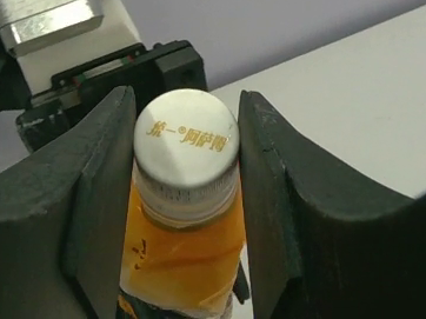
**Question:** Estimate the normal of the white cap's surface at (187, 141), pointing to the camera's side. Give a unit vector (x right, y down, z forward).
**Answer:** x=0.06, y=-0.35, z=-0.93

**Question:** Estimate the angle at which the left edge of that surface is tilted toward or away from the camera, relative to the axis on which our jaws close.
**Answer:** 2 deg toward

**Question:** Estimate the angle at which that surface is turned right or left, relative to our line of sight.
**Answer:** 1 deg right

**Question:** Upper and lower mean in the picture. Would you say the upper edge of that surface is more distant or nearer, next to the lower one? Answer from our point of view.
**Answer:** more distant

